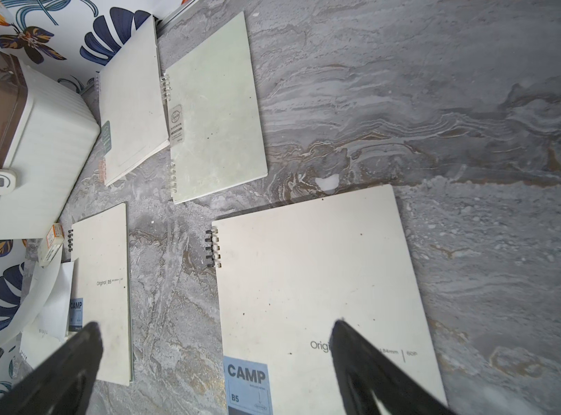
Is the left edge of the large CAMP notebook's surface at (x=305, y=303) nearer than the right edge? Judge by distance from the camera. Nope
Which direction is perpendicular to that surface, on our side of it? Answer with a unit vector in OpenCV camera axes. x=-0.35, y=-0.12, z=-0.93
